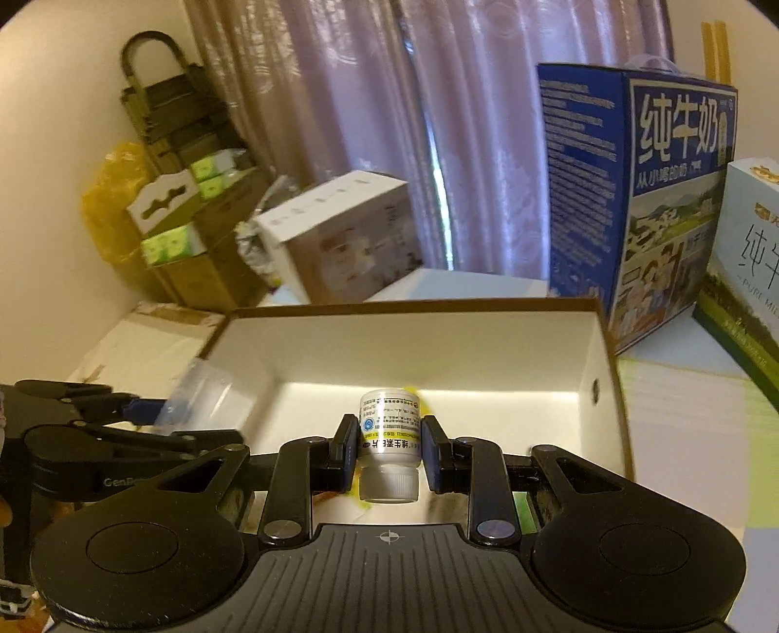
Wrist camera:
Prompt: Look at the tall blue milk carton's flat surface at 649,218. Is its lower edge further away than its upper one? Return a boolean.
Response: True

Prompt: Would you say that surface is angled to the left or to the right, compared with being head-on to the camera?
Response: Right.

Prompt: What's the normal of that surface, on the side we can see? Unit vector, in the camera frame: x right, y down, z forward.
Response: [0.31, 0.56, -0.77]

